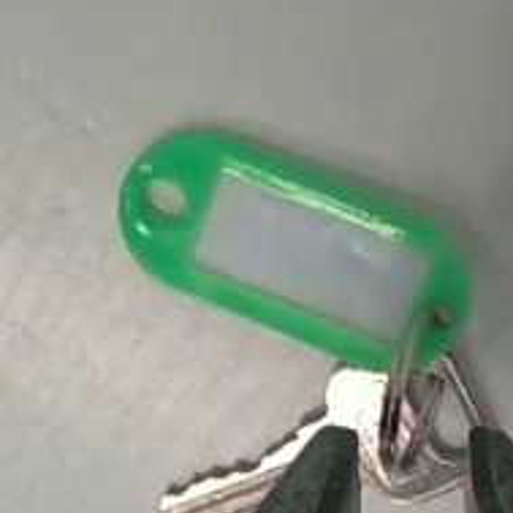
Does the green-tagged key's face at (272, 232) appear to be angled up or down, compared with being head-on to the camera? down
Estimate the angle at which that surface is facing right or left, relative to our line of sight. 6° left
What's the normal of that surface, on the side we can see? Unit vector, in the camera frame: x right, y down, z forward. x=-0.12, y=0.34, z=-0.93
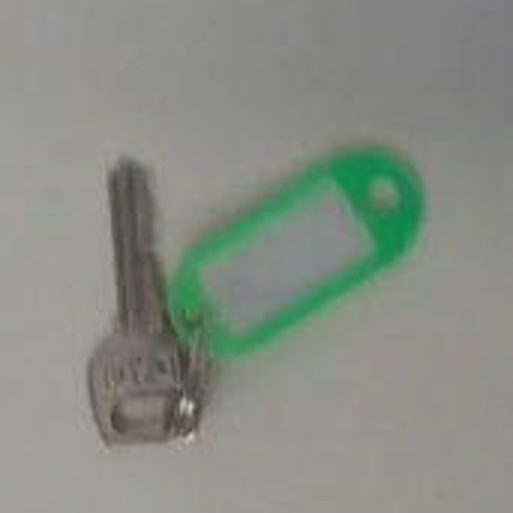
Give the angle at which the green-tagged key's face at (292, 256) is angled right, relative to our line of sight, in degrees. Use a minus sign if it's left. -10
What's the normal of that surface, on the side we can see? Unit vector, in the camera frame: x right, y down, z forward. x=-0.20, y=-0.03, z=-0.98
